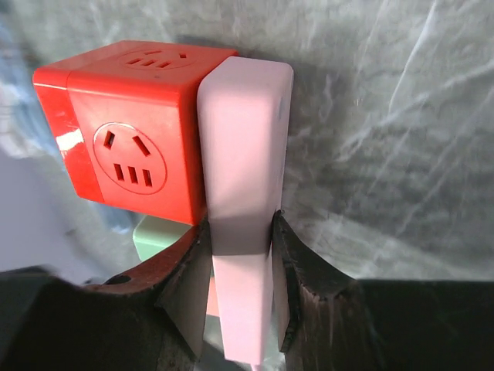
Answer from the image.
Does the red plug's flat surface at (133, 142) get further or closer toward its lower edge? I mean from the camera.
further
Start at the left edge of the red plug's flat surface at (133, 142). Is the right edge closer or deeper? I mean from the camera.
closer
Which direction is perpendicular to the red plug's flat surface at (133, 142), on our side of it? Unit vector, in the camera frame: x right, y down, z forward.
x=-0.29, y=0.57, z=-0.77
